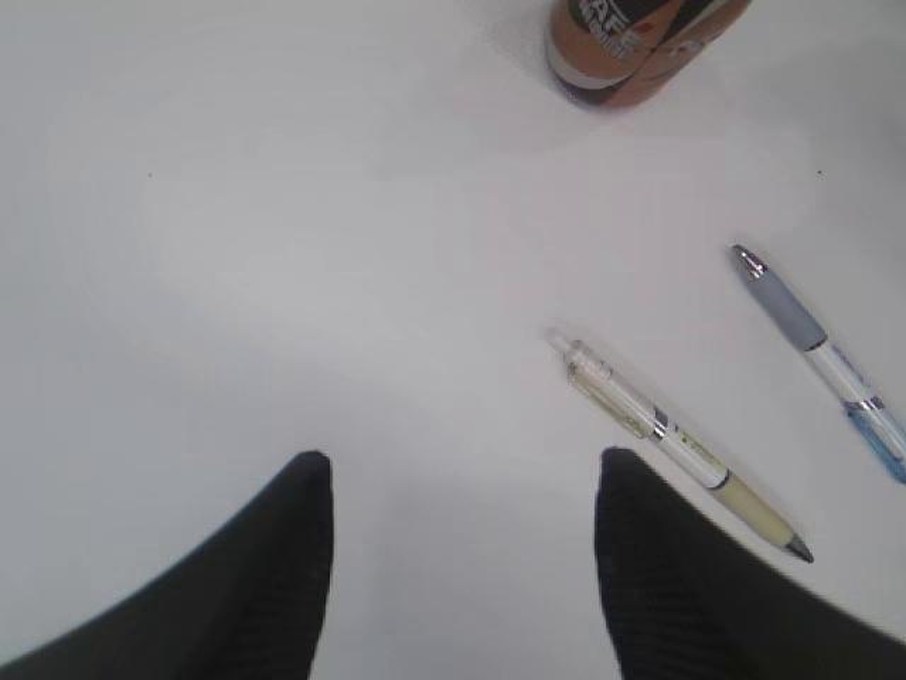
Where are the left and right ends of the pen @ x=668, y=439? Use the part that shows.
x=546, y=336 and x=813, y=560
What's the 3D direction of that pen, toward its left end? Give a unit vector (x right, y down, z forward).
(-0.77, -0.64, -0.10)
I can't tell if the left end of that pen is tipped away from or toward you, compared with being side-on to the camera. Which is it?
toward
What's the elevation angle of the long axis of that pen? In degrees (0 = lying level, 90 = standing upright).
0°
